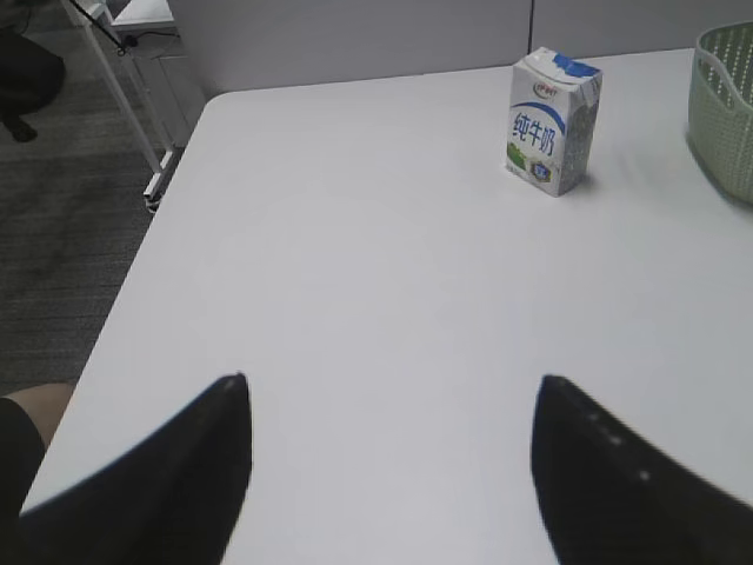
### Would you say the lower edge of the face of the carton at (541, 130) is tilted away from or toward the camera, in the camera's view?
Away.

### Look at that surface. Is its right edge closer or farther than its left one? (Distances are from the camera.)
Closer.

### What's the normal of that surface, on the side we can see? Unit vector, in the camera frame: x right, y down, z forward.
x=-0.78, y=0.53, z=-0.33

